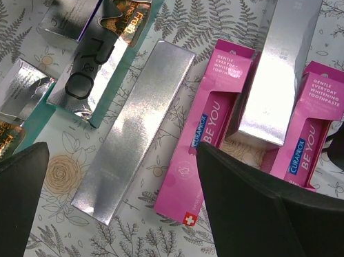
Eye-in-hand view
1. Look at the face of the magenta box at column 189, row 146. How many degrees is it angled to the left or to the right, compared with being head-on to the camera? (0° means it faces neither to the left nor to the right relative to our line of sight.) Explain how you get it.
Normal (right, down, forward): (0.03, -0.18, -0.98)
Result: 5° right.
